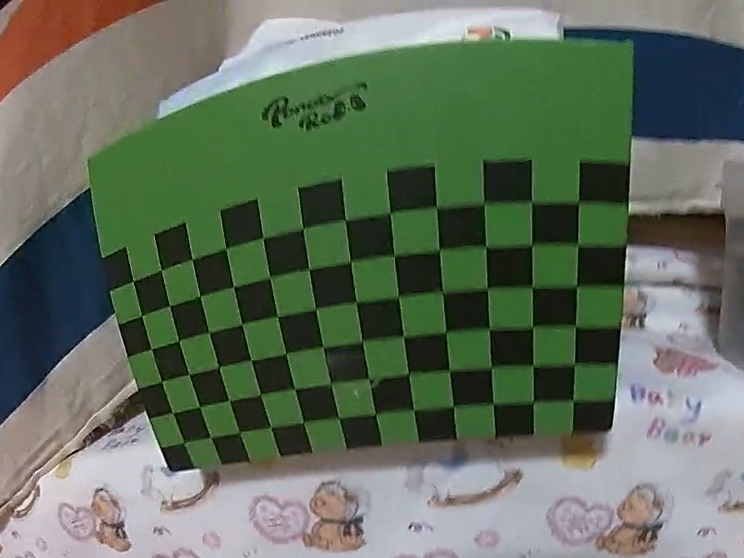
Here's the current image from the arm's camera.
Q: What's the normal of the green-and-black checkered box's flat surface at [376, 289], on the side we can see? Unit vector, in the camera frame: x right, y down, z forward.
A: (-0.20, 0.22, -0.96)
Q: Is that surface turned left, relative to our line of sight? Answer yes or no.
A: Yes.
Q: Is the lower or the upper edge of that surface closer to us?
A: The upper edge.
